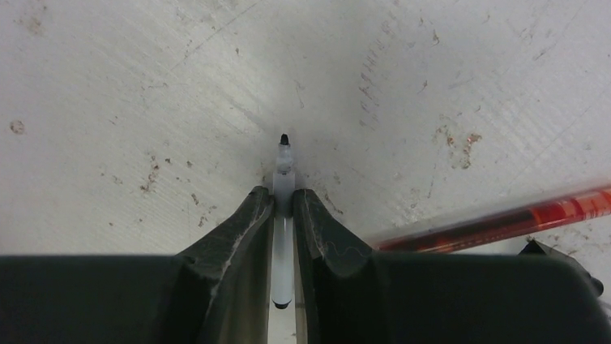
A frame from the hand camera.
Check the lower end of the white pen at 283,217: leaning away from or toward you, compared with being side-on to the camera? away
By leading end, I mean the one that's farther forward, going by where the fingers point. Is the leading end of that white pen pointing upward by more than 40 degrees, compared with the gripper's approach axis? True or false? true
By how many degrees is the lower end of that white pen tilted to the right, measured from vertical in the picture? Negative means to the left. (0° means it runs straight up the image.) -1
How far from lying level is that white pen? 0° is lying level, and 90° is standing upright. 4 degrees
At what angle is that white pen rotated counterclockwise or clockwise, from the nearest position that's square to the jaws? CW by 1 degree
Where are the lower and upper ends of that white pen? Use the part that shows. 281,308 and 284,134
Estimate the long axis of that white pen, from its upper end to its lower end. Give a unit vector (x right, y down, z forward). x=-0.04, y=0.93, z=0.38
